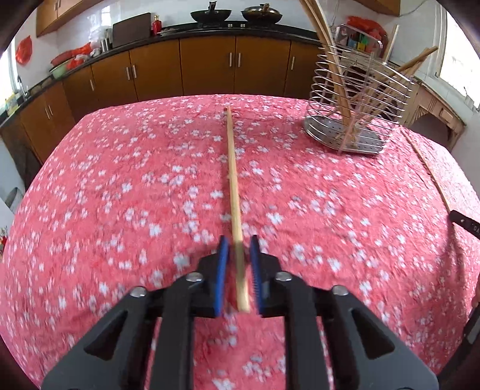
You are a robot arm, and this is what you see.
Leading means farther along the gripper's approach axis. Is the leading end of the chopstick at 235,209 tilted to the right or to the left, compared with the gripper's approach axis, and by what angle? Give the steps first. Ends: upper 228,106; lower 244,312
Axis, lower to upper (right, down, forward): (-0.08, -0.76, 0.64)
Fingers: (-0.01, -0.26, 0.96)
Result: Left by 5 degrees.
